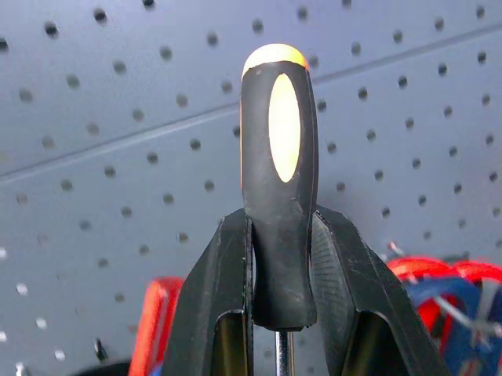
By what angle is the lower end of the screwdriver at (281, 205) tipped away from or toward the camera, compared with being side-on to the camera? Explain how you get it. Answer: Ends: lower (284, 375); upper (276, 43)
Axis, upper to lower (right, down, forward): x=0.02, y=1.00, z=-0.09
Result: 2° toward the camera.
